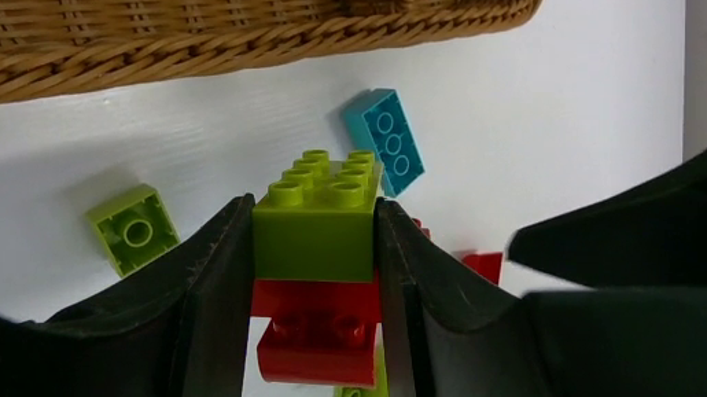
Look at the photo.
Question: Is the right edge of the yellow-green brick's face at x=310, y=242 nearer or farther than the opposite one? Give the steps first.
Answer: Normal (right, down, forward): (-0.07, 0.20, -0.98)
Result: nearer

